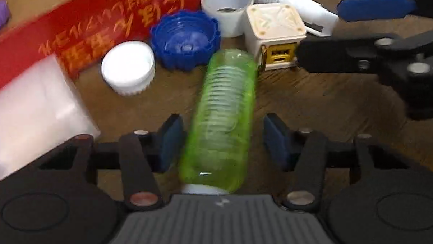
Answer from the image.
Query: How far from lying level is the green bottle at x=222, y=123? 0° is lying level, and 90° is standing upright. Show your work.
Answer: Ends: upper x=235, y=48; lower x=208, y=197
Axis, lower to upper (right, down, forward): (0.17, -0.89, 0.43)
Up: (-0.03, -0.49, -0.87)
Result: 3°
